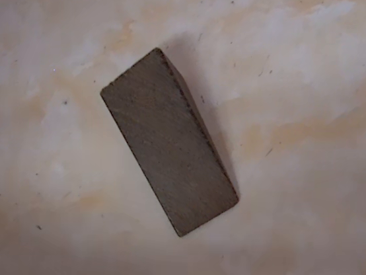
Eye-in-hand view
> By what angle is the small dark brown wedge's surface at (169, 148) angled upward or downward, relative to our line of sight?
Down by 3 deg
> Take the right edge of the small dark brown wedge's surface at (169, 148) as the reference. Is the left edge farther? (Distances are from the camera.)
Yes
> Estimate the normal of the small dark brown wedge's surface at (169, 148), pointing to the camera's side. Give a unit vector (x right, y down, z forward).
x=-0.20, y=0.02, z=-0.98
